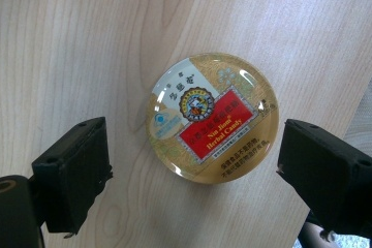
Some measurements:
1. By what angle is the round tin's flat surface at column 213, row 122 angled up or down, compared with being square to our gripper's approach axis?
up by 8°
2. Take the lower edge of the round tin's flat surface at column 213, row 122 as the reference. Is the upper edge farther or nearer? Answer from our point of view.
nearer
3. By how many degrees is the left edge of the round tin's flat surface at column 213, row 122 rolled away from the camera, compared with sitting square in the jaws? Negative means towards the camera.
3
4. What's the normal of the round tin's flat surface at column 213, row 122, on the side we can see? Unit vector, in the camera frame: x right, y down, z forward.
[0.00, 0.16, -0.99]
